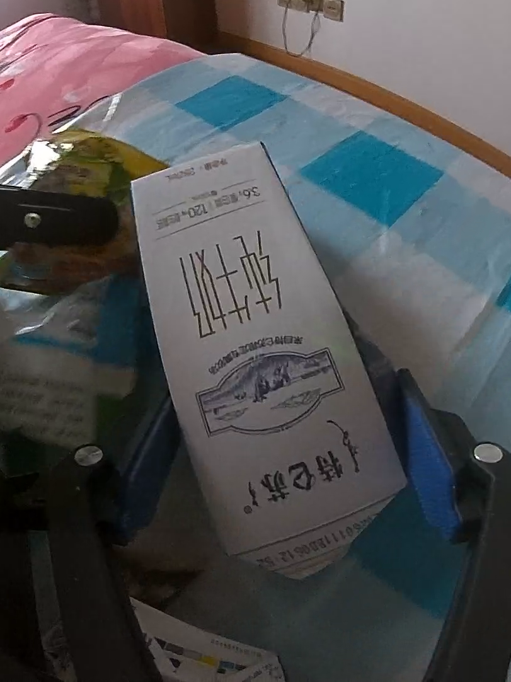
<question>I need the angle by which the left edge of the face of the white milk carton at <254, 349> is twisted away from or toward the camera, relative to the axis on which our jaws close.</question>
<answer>away from the camera by 2 degrees</answer>
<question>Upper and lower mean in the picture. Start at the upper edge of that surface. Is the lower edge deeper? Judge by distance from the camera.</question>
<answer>no</answer>
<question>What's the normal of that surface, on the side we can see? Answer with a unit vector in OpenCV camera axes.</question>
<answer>x=-0.13, y=-0.30, z=-0.94</answer>
